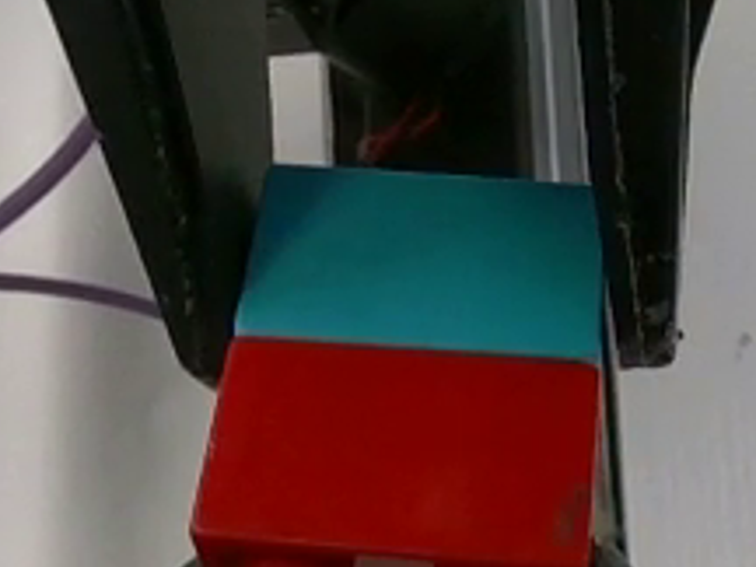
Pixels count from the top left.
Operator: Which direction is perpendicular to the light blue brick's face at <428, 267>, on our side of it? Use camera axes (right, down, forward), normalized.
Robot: [-0.09, -0.53, -0.84]
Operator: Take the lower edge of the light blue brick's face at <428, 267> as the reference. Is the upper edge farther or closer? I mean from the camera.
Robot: farther
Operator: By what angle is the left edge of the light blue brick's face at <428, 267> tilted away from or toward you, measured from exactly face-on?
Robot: 4 degrees away from me
